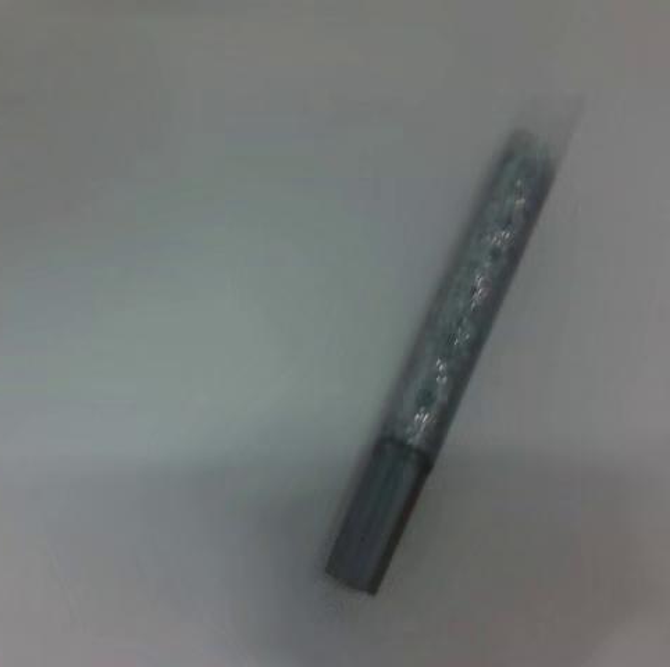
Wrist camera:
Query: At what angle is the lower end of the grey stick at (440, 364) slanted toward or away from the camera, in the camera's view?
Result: 18° toward the camera.
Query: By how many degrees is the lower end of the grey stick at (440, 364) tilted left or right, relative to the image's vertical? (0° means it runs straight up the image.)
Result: 24° left.
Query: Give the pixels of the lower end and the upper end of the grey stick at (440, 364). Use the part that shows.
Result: (345, 586) and (542, 134)
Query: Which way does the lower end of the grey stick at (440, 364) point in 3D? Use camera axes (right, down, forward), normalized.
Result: (-0.41, 0.87, -0.27)
